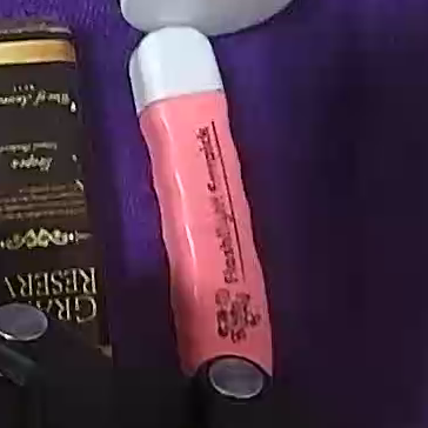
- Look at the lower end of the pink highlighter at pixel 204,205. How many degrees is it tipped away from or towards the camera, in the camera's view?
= towards the camera by 5 degrees
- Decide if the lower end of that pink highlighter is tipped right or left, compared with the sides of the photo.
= right
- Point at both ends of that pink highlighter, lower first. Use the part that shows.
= 229,385 and 164,27
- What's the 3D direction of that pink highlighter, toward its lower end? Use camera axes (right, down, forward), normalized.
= (0.22, 0.97, -0.07)
